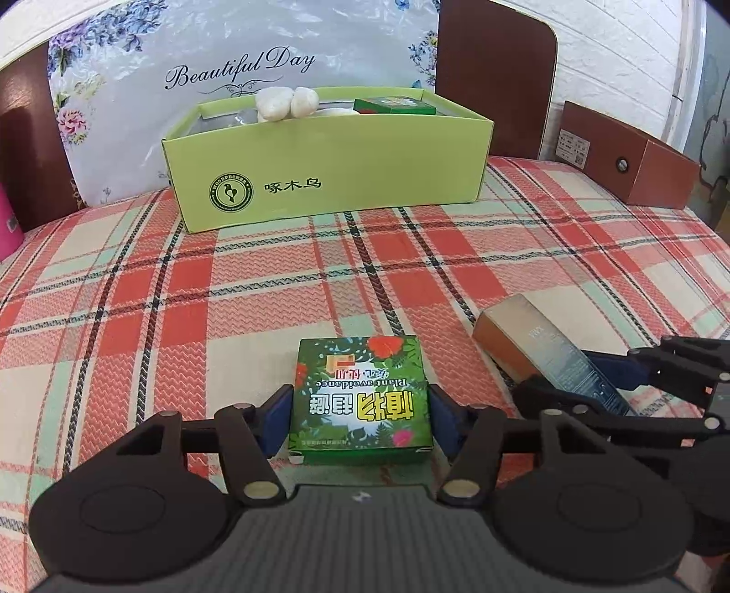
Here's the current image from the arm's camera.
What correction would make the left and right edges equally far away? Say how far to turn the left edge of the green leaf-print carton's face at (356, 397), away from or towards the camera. Turn it towards the camera by 2 deg
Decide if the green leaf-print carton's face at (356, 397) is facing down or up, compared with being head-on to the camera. Up
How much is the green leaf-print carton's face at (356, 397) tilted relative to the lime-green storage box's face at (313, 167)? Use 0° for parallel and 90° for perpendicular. 89 deg
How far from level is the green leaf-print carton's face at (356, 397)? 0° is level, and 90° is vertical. 4 deg
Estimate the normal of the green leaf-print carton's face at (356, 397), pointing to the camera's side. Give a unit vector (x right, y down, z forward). x=-0.01, y=-0.69, z=-0.73
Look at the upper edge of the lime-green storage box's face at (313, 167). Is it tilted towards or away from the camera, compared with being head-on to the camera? Towards the camera
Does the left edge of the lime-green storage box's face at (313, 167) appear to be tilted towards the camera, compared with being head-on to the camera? Yes
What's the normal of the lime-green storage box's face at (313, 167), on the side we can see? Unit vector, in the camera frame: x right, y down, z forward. x=0.25, y=0.70, z=-0.67
